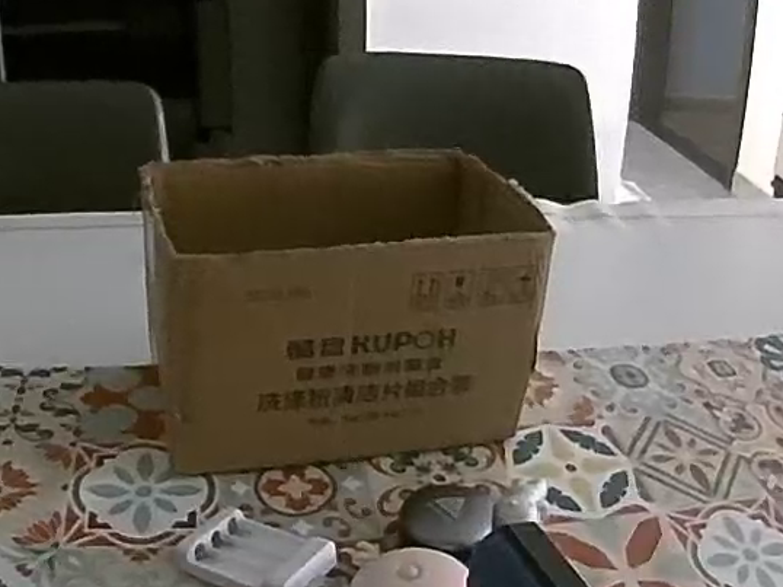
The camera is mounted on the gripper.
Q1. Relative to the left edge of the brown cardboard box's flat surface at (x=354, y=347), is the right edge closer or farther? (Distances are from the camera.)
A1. Farther.

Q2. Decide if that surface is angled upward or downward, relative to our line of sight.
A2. Down.

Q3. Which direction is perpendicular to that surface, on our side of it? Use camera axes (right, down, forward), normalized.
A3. x=0.36, y=0.49, z=-0.80

